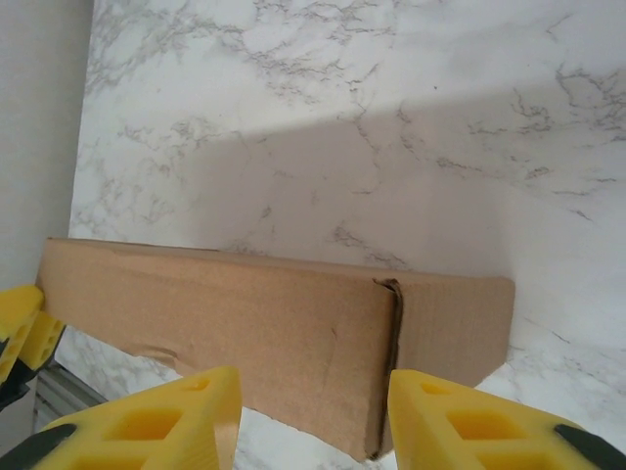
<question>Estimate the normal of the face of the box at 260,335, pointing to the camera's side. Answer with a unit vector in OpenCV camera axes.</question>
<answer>[-0.60, -0.07, -0.79]</answer>
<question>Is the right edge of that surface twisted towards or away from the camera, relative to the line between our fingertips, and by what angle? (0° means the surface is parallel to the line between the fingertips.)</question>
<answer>36 deg towards</answer>
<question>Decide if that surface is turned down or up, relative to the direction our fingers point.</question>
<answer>up</answer>
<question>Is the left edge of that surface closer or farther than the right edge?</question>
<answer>farther</answer>
